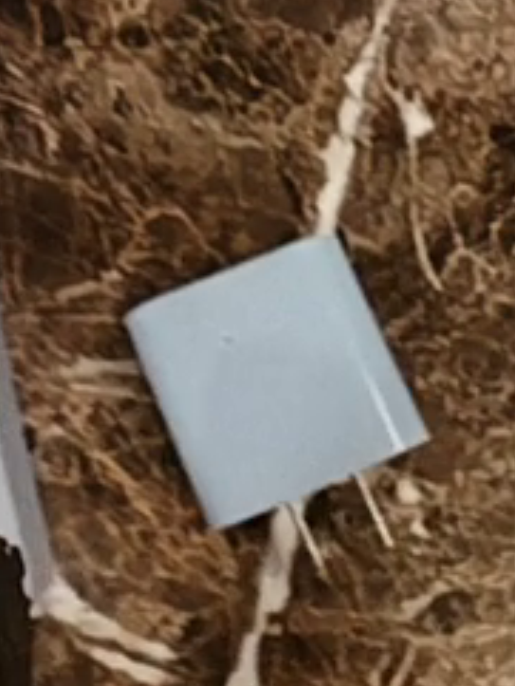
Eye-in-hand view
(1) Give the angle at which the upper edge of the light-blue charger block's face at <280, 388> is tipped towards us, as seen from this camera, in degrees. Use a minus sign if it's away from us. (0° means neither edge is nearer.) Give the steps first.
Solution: Normal (right, down, forward): (0.01, -0.14, -0.99)
Result: -5
